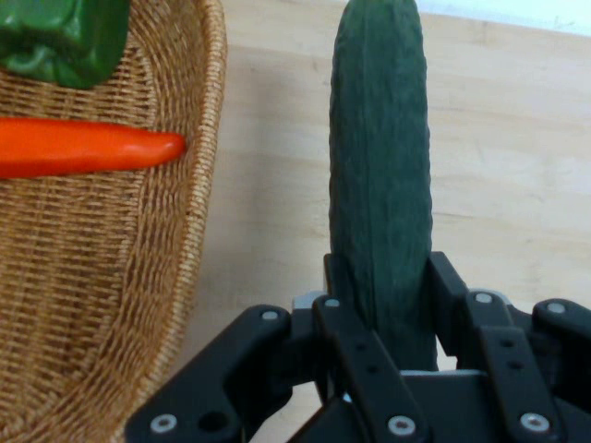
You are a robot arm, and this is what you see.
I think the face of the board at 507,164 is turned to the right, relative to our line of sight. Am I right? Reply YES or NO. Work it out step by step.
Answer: Normal (right, down, forward): [0.08, -0.27, -0.96]
Result: YES
